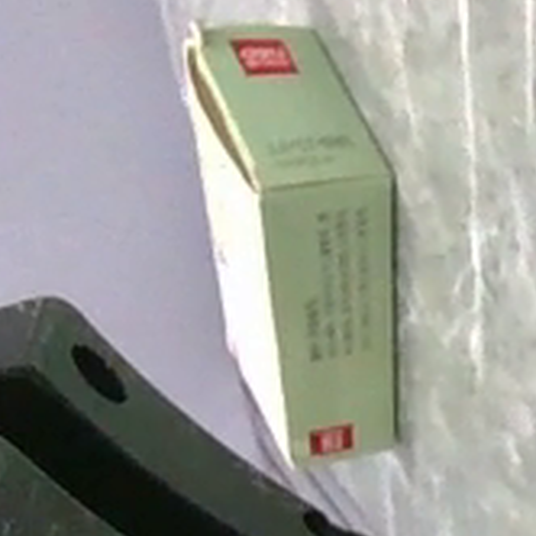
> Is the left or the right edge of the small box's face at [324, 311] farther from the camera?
Right
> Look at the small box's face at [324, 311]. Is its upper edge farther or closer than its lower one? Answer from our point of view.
Closer
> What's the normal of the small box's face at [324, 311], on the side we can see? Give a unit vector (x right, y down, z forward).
(0.26, 0.68, -0.68)
